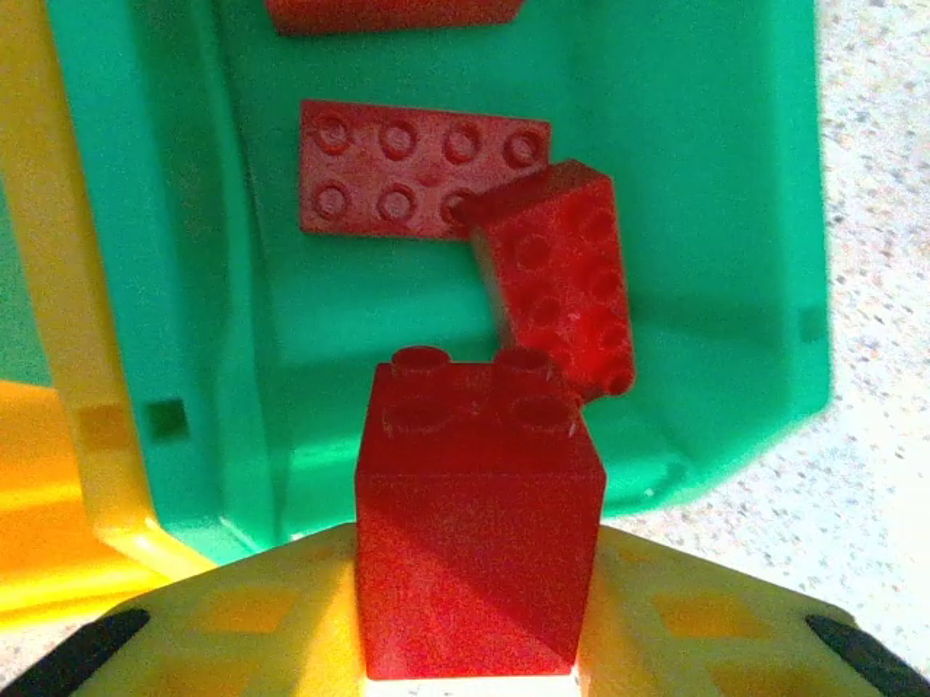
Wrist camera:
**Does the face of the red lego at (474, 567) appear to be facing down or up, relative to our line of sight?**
down

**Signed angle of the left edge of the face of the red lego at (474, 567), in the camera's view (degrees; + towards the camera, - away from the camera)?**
4

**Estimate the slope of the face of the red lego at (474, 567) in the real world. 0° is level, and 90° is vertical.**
15 degrees

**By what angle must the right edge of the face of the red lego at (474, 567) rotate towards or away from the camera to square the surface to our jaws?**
turn it 3 degrees towards the camera

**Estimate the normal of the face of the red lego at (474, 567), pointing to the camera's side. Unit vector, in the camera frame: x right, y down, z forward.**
x=0.04, y=0.36, z=-0.93

